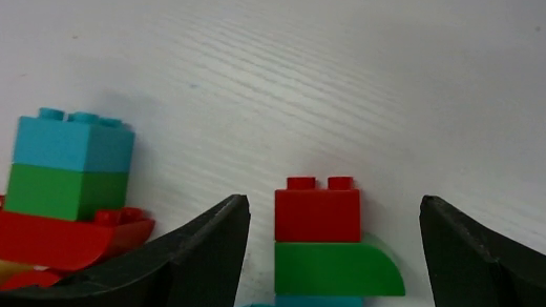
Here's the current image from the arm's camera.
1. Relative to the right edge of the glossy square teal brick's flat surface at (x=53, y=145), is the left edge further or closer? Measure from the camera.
further
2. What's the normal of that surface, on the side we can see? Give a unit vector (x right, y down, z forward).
x=-0.20, y=-0.07, z=-0.98
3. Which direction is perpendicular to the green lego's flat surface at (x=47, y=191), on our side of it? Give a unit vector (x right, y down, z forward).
x=-0.21, y=-0.08, z=-0.97
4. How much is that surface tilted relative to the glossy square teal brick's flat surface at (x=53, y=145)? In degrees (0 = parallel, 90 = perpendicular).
1 deg
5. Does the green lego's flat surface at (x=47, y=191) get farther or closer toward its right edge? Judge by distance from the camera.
closer
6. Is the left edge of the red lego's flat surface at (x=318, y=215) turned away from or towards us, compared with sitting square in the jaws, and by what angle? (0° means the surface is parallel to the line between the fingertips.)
away from us by 3 deg
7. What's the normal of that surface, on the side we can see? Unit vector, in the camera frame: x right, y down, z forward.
x=-0.22, y=-0.11, z=-0.97
